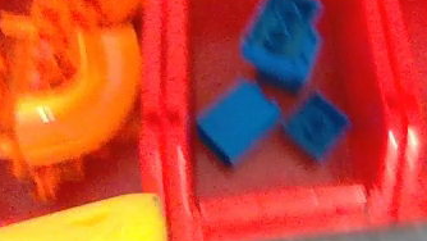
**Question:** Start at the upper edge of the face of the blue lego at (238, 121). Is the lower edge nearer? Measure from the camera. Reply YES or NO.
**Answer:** YES

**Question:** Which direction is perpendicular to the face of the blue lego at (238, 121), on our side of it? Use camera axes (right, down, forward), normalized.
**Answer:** (0.01, -0.28, -0.96)

